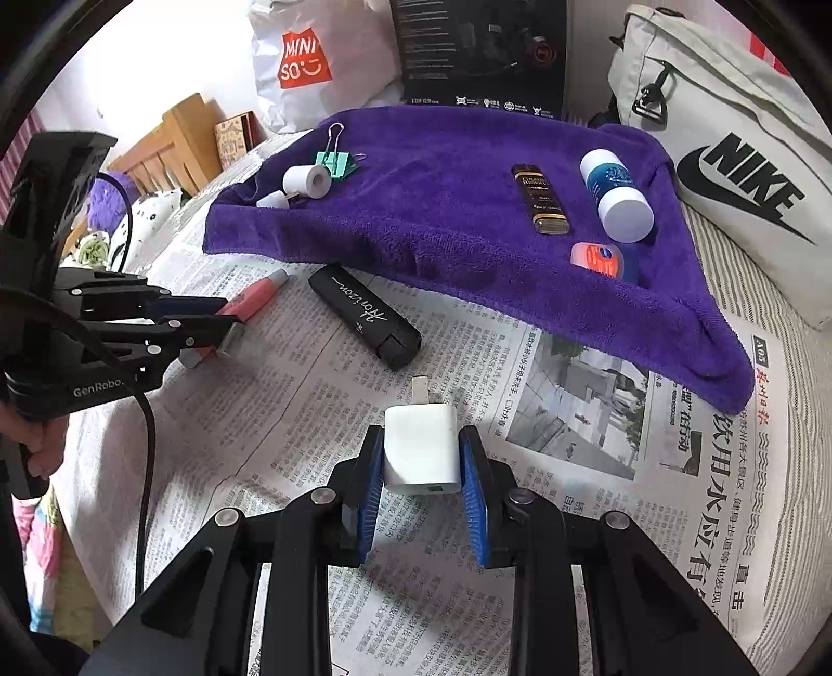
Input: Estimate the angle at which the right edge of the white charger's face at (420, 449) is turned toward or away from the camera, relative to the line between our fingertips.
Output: toward the camera by 11°
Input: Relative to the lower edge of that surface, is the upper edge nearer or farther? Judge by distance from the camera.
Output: farther
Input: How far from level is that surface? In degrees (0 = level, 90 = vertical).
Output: 7°
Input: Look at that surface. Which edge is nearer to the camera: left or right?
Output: the right edge
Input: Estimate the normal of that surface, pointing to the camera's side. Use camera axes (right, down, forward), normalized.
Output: [-0.21, -0.52, -0.83]
